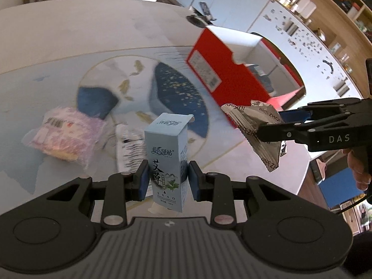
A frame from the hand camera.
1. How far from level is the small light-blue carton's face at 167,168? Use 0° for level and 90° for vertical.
75°
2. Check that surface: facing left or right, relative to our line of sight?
left
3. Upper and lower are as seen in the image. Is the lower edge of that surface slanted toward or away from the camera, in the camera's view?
away
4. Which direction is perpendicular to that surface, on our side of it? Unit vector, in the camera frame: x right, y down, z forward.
[-0.27, 0.46, -0.85]
